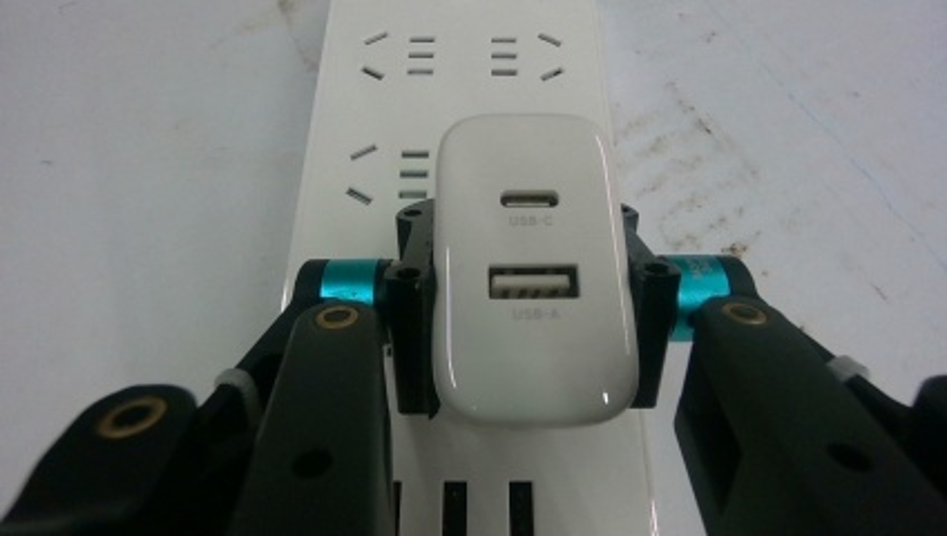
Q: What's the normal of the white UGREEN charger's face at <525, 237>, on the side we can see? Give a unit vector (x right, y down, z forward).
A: (-0.01, -0.31, -0.95)
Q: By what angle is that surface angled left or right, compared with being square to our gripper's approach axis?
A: Left by 1°
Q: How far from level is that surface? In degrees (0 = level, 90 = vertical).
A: 3°
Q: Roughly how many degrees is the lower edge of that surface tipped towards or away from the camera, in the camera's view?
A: Towards by 22°
